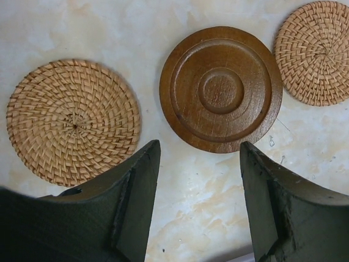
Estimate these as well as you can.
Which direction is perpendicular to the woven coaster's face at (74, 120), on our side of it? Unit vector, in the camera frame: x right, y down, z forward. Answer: x=0.01, y=0.12, z=-0.99
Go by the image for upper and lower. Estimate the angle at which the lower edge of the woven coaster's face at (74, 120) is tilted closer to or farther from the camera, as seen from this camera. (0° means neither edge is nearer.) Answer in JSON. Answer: {"direction": "farther", "degrees": 5}
